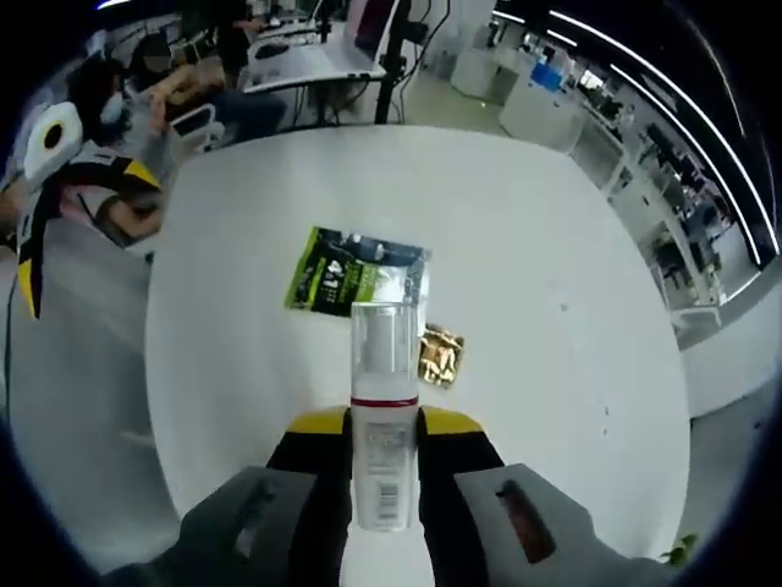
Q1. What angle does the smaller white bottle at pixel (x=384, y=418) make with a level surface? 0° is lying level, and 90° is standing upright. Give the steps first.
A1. Ends: upper (x=383, y=302); lower (x=385, y=531)
Axis, lower to upper (right, down, forward): (-0.01, -1.00, 0.07)
Up: (0.18, -0.44, -0.88)
Result: 22 degrees

